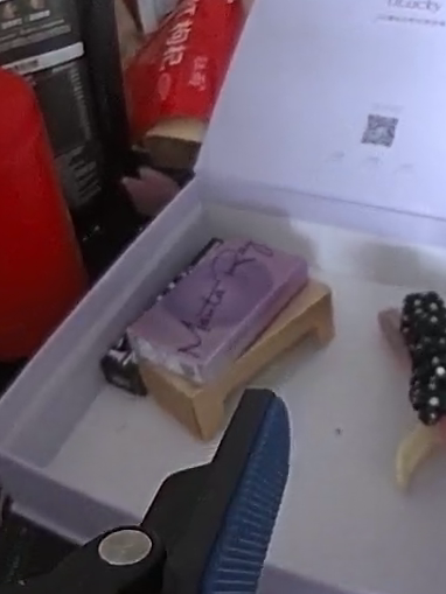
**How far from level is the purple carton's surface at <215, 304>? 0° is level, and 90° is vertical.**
2 degrees

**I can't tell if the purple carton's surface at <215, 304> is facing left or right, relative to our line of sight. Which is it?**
Left

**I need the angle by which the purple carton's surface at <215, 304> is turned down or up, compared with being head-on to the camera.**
Up by 49 degrees

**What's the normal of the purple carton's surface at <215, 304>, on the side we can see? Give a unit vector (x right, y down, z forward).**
[-0.17, -0.75, -0.64]

